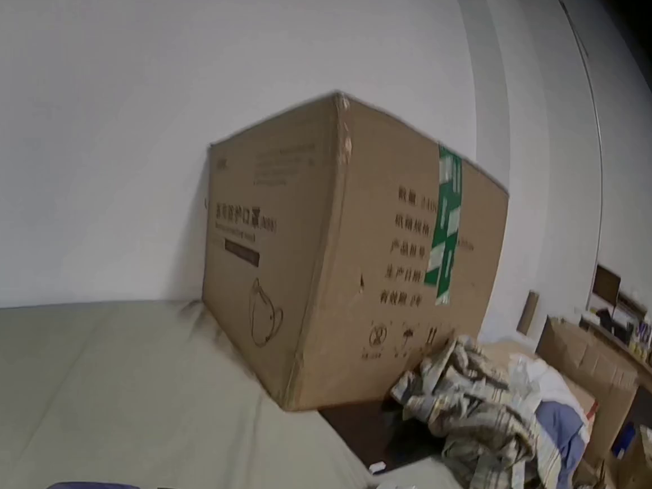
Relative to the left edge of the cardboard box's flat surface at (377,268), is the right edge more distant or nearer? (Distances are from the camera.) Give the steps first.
Normal (right, down, forward): (0.54, 0.17, -0.82)
Result: more distant
